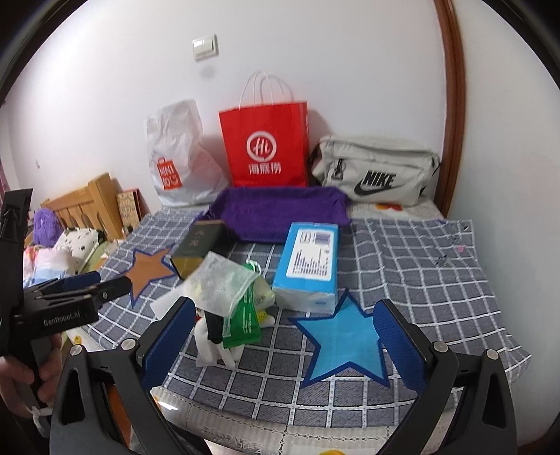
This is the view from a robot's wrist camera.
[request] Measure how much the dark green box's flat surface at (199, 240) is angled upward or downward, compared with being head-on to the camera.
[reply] Upward by 57 degrees
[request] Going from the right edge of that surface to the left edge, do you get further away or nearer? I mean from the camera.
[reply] Further away
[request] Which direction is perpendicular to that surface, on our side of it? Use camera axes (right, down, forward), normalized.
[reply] x=-0.09, y=-0.83, z=-0.55
